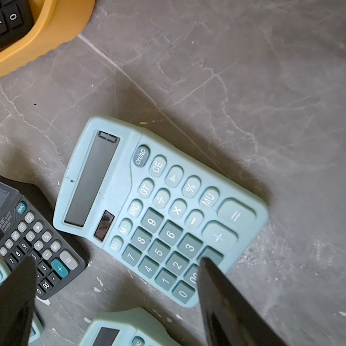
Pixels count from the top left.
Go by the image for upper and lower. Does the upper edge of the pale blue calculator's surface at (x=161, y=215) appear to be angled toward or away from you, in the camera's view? toward me
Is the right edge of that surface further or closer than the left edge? closer
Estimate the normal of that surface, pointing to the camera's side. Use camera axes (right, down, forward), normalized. x=-0.15, y=0.41, z=-0.90
